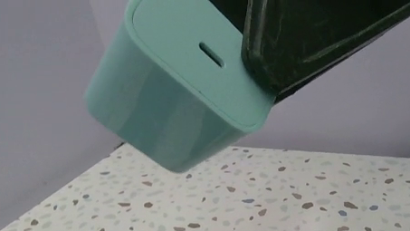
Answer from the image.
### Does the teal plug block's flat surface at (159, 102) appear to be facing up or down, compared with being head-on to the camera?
Down

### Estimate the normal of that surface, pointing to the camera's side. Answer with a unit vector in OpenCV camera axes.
[-0.42, 0.63, -0.65]

